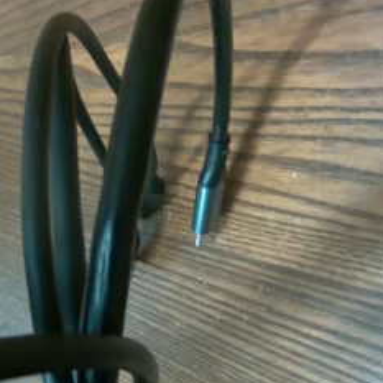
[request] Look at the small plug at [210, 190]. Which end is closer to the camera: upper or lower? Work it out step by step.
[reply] Ends: upper [221, 133]; lower [200, 246]
Axis, lower to upper (right, down, forward): [0.15, -0.92, -0.36]
Result: the upper end
